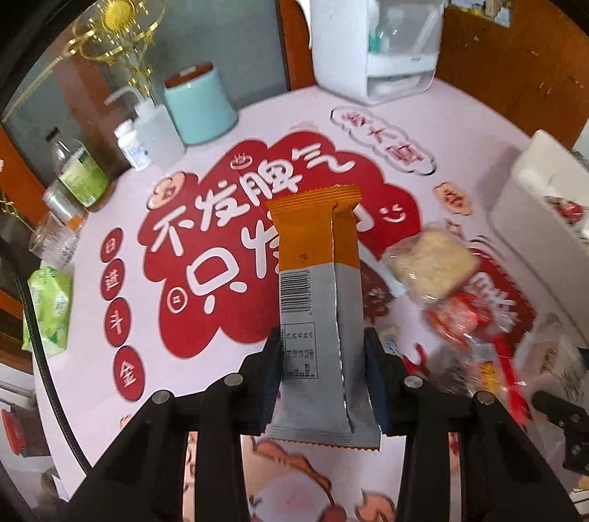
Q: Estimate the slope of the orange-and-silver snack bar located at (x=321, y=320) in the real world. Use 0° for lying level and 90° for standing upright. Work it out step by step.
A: Ends: lower (x=325, y=454); upper (x=317, y=186)
Axis, upper to lower (right, down, forward): [-0.01, 0.93, -0.37]
Up: [-0.14, -0.48, -0.87]
Result: 7 degrees
